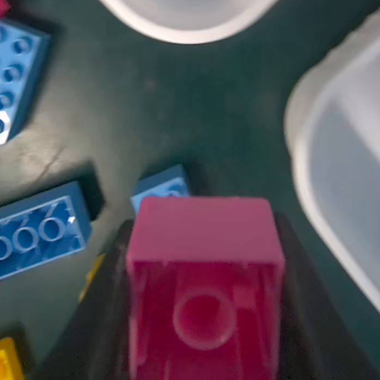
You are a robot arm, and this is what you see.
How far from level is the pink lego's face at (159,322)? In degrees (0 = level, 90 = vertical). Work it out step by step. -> Normal (right, down, forward): x=0.09, y=0.41, z=-0.91
Up: x=0.02, y=0.42, z=-0.91
Result: 4 deg
